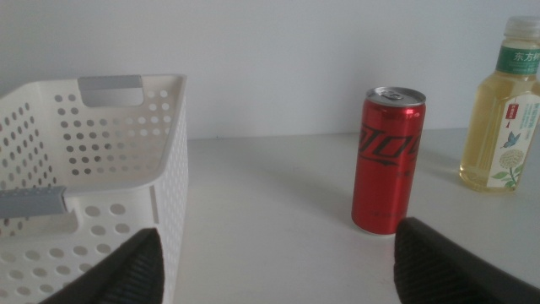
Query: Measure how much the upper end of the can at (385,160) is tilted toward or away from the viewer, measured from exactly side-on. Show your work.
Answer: Ends: upper (397,87); lower (373,233)
Axis, lower to upper (right, down, forward): [-0.03, -0.84, -0.54]
Result: 35° toward
